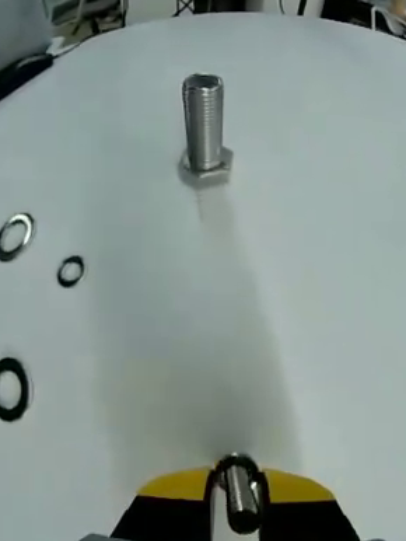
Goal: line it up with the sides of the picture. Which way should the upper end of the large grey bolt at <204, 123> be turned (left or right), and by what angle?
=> Turn it right by 2°.
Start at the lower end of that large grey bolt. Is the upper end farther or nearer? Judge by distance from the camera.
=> Nearer.
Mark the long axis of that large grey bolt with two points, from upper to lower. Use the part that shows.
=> <202, 74> and <206, 172>
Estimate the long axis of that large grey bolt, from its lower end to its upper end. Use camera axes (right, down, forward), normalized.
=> (-0.05, -0.42, -0.91)
